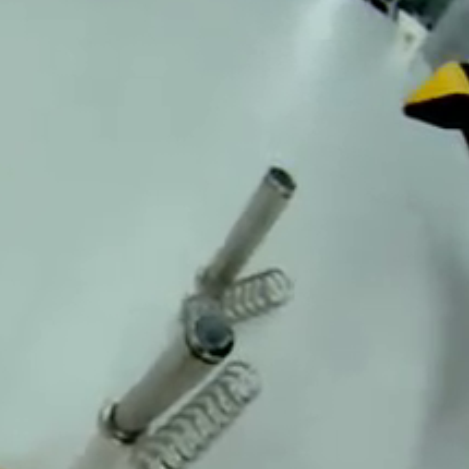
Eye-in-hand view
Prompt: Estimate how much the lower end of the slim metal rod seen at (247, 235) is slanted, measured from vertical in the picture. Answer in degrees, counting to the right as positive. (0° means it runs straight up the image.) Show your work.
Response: Ends: lower (203, 295); upper (286, 172)
Result: -34

